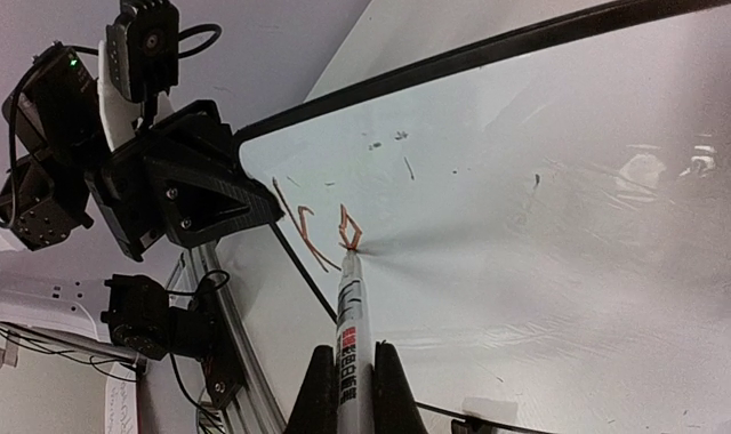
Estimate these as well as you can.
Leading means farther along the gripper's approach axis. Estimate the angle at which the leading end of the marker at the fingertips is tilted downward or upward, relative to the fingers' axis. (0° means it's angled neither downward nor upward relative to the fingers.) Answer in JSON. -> {"direction": "down", "degrees": 16}
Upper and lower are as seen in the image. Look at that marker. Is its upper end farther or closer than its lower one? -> farther
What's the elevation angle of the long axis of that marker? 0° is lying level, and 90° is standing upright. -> 30°
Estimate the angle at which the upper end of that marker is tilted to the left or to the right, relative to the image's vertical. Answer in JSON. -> {"direction": "none", "degrees": 0}
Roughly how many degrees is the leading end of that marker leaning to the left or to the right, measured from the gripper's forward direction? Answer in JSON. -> {"direction": "left", "degrees": 1}
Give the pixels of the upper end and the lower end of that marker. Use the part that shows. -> (353, 249) and (354, 433)
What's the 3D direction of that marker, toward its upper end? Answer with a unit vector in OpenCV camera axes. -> [-0.03, -0.32, 0.95]
